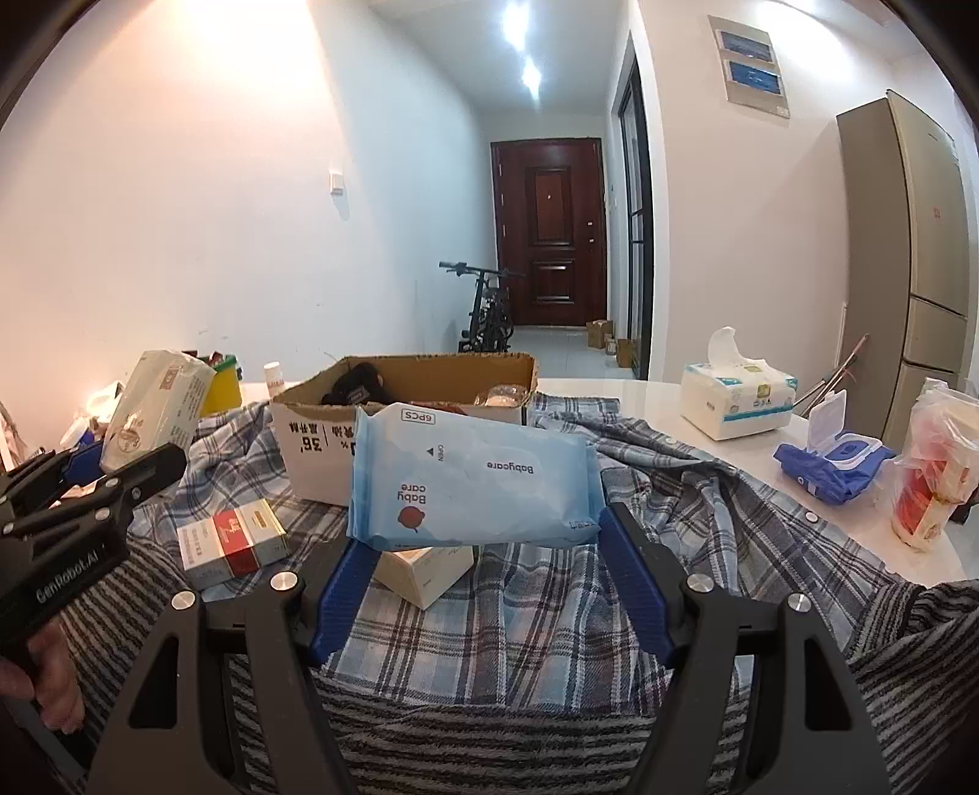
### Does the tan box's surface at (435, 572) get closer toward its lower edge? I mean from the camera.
Nope

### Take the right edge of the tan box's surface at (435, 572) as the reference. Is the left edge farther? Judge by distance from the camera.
Nope

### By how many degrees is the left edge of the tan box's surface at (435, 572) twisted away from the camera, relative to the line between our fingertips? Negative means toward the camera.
-52

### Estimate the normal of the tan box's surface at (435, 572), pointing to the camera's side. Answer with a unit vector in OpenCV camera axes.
x=0.80, y=0.16, z=-0.58

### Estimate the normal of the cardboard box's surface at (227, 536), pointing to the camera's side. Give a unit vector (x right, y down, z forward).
x=0.06, y=-0.94, z=-0.34

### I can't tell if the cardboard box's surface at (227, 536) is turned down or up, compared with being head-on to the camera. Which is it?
Up

